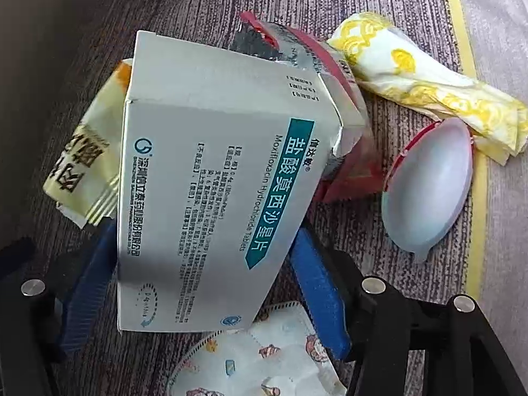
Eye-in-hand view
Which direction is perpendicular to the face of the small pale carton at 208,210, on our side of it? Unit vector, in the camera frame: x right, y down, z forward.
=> [0.28, 0.62, -0.74]
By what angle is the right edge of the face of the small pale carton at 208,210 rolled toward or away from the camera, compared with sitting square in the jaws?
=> Away by 8 deg.
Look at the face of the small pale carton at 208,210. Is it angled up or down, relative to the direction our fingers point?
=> Down.
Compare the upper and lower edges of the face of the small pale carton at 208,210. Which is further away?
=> Lower.
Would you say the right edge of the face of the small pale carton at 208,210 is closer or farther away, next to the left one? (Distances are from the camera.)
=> Farther away.
